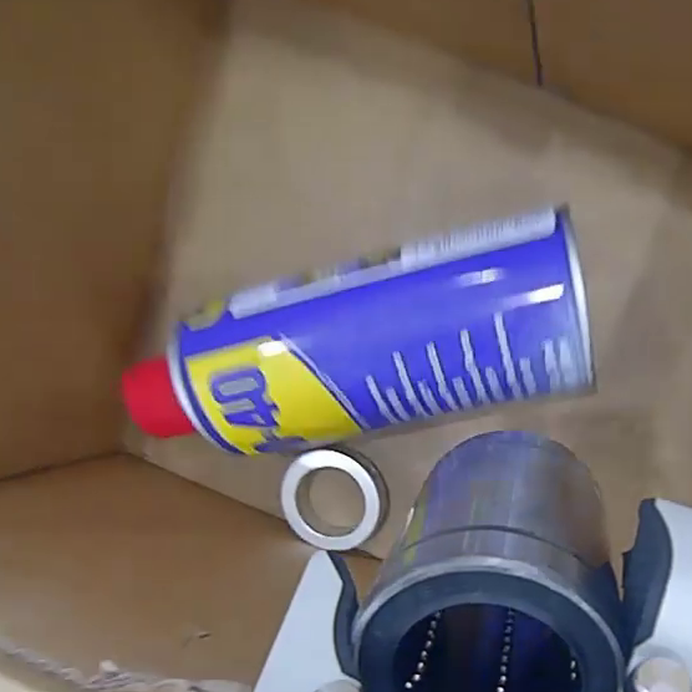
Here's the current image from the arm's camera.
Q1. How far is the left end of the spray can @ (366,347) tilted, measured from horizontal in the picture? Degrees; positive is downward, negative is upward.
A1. 14

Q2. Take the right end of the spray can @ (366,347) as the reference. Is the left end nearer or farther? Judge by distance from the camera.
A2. farther

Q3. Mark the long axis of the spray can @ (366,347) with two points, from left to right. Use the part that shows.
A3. (127,408) and (585,294)

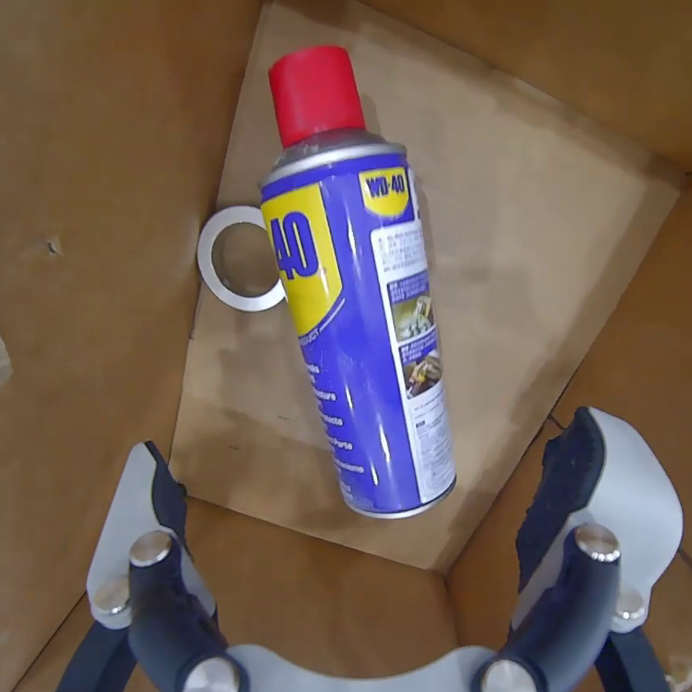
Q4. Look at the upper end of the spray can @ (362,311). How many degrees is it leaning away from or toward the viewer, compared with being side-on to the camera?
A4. 10 deg toward the viewer

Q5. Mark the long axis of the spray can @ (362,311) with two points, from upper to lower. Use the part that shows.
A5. (311,48) and (399,518)

